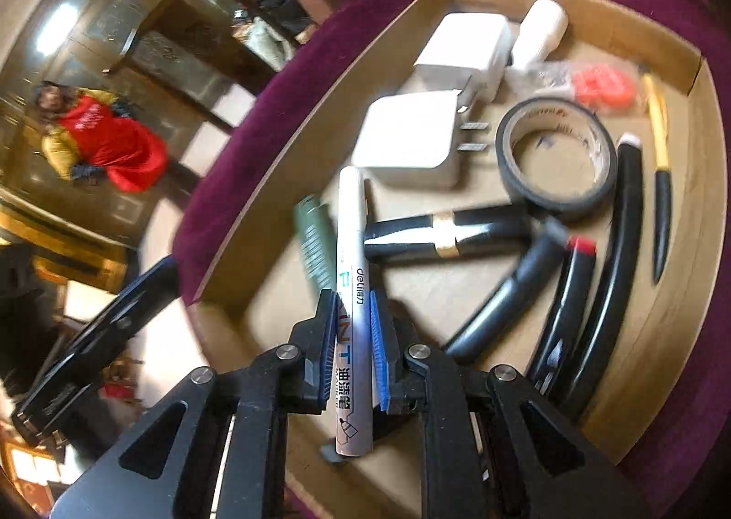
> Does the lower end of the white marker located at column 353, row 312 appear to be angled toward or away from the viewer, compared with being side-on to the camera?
toward
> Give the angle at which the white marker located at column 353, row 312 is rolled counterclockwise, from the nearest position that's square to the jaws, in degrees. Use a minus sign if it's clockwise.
0
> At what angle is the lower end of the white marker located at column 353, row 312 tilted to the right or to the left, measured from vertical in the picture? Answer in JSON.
{"direction": "none", "degrees": 0}
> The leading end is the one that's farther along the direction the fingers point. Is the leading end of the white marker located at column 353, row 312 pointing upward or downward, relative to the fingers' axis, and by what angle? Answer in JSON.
{"direction": "up", "degrees": 49}
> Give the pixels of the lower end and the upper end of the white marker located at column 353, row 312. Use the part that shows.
column 354, row 456 and column 352, row 166
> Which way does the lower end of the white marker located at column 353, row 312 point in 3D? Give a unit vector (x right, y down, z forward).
x=0.02, y=0.95, z=-0.32
